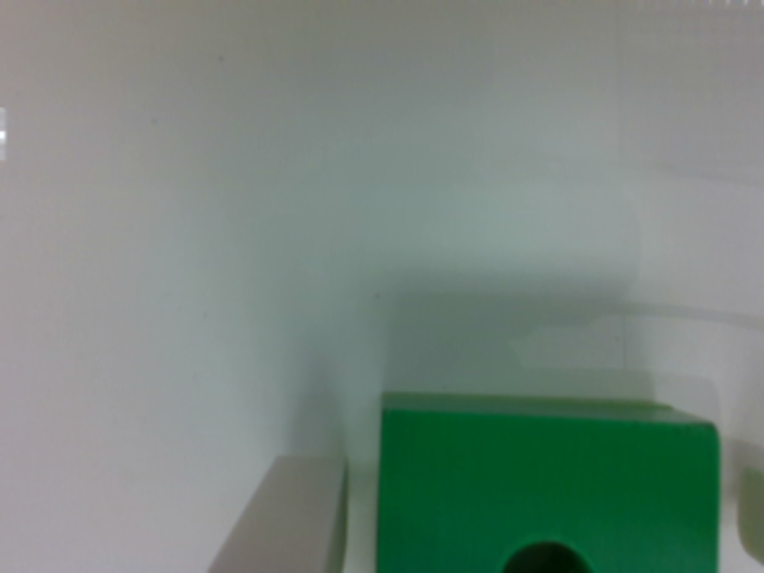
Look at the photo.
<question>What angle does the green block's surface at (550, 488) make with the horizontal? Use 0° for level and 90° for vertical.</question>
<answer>1 deg</answer>
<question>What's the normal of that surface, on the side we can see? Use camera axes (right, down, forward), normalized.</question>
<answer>x=0.00, y=-0.05, z=-1.00</answer>
